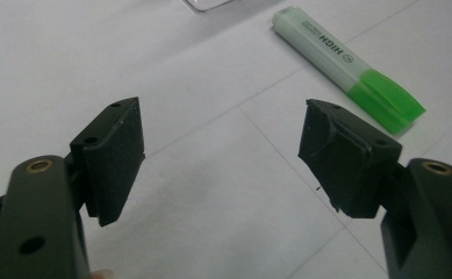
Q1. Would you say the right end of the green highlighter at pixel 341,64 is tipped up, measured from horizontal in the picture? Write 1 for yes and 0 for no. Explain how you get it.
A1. Ends: right 411,123; left 278,12
Result: 0

